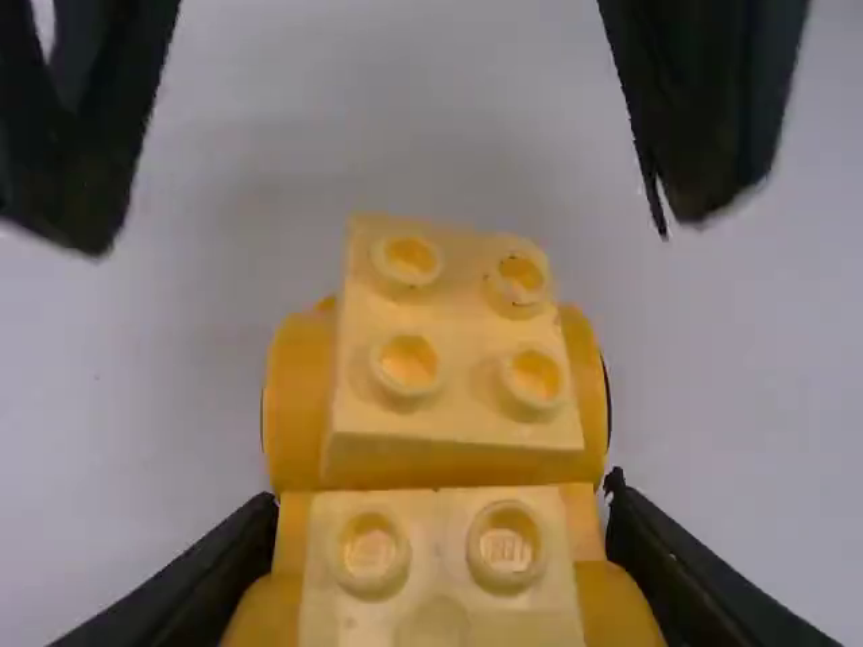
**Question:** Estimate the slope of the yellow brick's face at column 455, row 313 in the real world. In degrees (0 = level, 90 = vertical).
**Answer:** 12 degrees

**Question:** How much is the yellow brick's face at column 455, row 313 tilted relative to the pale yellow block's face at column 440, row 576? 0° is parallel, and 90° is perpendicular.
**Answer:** 8 degrees

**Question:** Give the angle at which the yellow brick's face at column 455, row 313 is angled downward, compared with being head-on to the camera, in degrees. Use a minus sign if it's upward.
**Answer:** -28

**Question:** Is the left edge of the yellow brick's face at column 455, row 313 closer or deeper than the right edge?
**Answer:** Closer

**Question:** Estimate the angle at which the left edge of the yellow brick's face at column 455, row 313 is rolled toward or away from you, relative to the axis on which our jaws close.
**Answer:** 10 degrees toward me

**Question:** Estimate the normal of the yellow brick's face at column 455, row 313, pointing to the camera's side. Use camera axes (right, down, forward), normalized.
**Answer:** [0.15, -0.45, -0.88]

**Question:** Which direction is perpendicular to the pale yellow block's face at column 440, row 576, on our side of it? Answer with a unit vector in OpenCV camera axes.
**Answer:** [0.02, -0.51, -0.86]

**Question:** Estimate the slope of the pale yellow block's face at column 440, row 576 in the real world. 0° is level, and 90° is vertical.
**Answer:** 4 degrees

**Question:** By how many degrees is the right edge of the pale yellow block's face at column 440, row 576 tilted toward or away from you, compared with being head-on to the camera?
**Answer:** 2 degrees away from me

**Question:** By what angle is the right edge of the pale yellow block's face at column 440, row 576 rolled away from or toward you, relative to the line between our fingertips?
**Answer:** 2 degrees away from me

